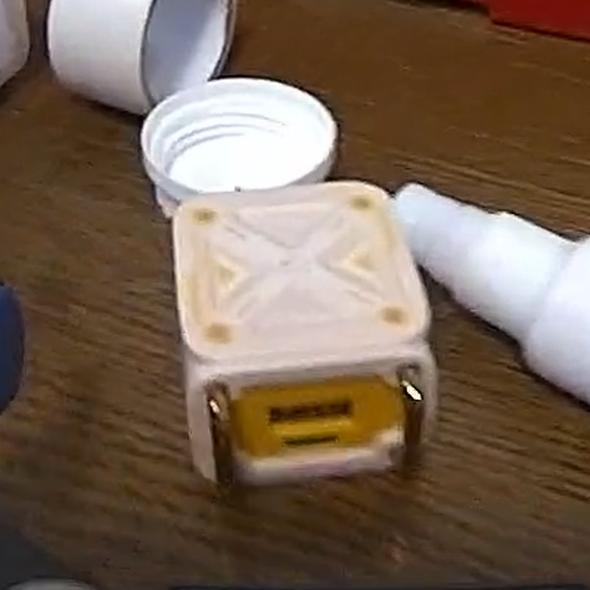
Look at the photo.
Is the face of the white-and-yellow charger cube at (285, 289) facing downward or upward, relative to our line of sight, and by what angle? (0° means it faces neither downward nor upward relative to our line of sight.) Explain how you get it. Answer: Normal (right, down, forward): (0.00, -0.68, -0.74)
Result: Up by 43°.
